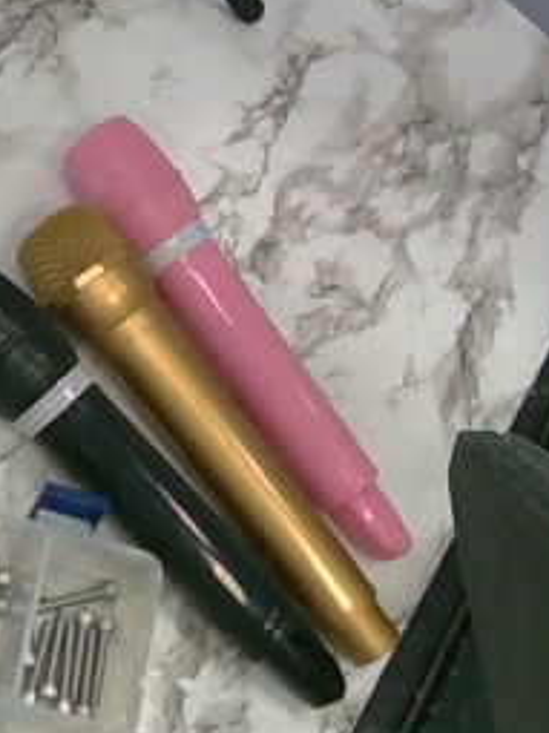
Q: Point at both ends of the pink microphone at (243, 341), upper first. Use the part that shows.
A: (94, 126) and (393, 560)
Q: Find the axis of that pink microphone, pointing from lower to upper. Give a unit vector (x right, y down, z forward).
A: (-0.56, -0.82, -0.08)
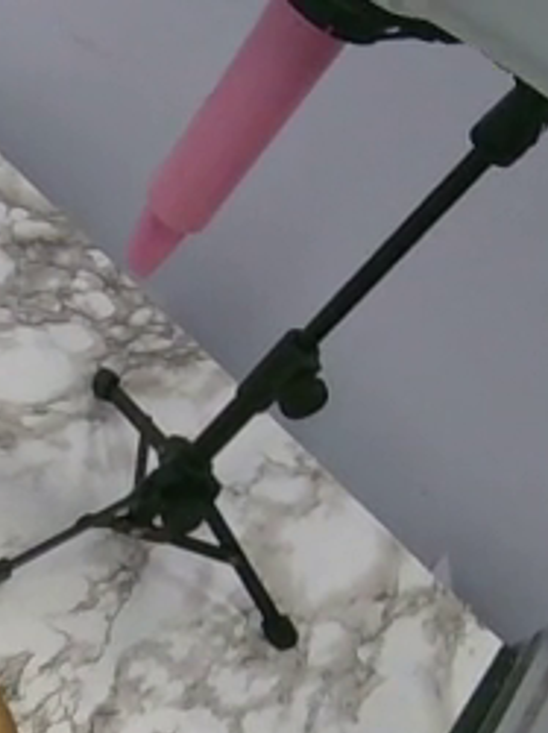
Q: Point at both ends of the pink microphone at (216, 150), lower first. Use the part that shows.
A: (131, 268) and (310, 19)
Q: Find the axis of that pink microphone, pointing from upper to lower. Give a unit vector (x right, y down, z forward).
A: (-0.54, 0.55, 0.63)
